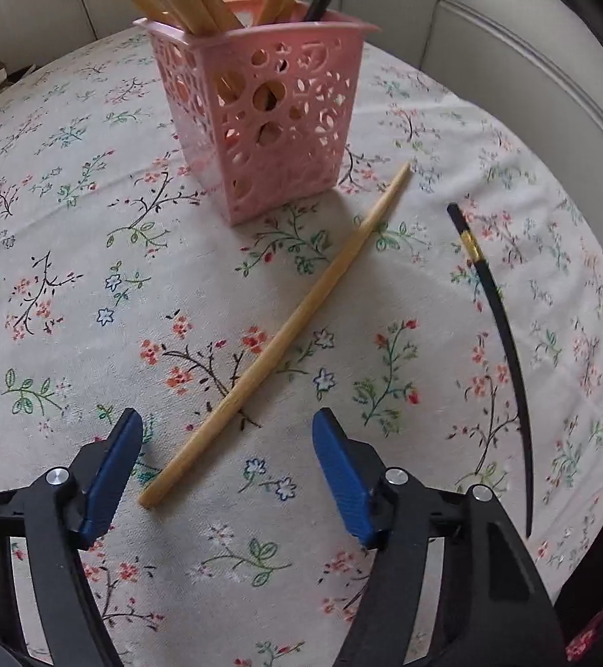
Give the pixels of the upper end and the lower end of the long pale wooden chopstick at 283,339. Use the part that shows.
410,164 and 142,506

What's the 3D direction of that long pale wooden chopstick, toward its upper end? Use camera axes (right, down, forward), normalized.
[0.57, -0.75, 0.34]

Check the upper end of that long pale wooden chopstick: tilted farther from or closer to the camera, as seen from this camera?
Farther

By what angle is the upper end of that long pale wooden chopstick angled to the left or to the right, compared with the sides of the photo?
38 deg right

